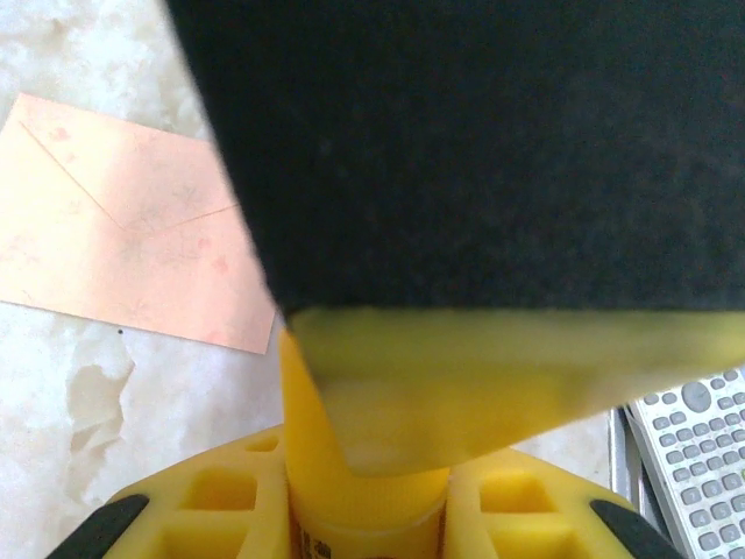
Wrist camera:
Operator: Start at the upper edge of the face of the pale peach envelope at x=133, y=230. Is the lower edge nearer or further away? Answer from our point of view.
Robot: nearer
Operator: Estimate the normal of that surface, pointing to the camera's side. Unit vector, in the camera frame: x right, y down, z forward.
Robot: (0.21, -0.28, -0.94)
